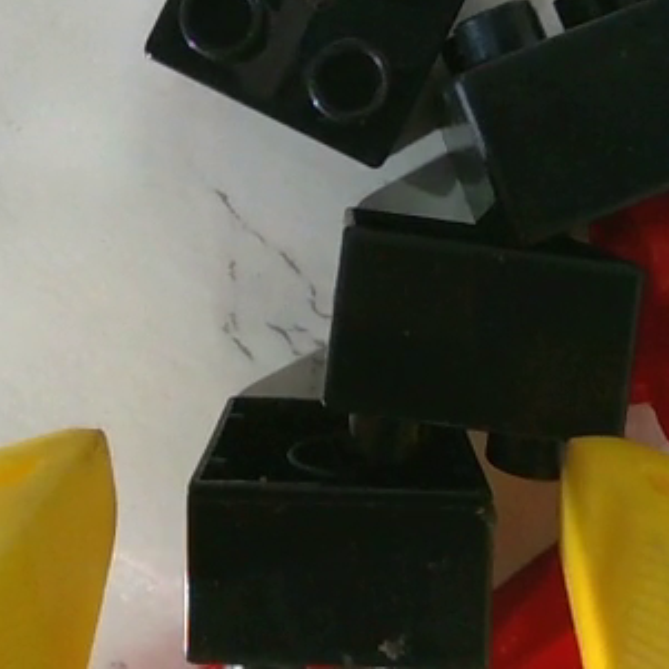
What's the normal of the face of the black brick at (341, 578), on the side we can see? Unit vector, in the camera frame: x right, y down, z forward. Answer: (-0.03, 0.18, -0.98)
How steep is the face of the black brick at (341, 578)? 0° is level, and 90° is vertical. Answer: 2 degrees
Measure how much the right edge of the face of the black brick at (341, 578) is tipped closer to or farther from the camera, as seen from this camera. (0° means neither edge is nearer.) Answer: closer by 1 degree
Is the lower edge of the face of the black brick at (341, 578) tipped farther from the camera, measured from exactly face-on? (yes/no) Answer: yes
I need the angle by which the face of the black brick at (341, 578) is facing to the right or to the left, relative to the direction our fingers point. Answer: left by 1 degree
